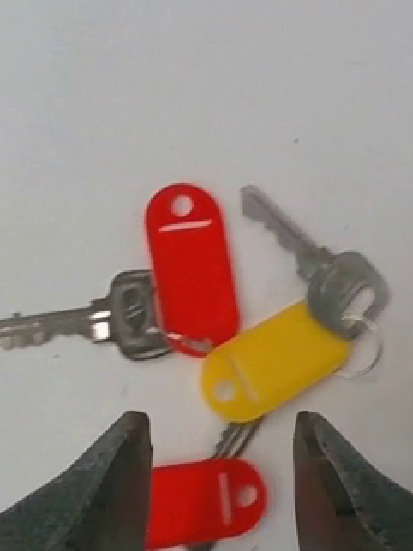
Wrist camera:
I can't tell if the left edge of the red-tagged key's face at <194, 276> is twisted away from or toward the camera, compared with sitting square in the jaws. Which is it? toward the camera
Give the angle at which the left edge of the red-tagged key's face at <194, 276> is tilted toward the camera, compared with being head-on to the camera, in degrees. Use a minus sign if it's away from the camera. 9
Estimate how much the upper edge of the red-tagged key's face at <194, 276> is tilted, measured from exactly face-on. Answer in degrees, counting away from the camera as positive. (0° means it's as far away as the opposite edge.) 8
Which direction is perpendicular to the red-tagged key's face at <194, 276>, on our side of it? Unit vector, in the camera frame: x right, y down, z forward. [0.18, -0.14, -0.97]
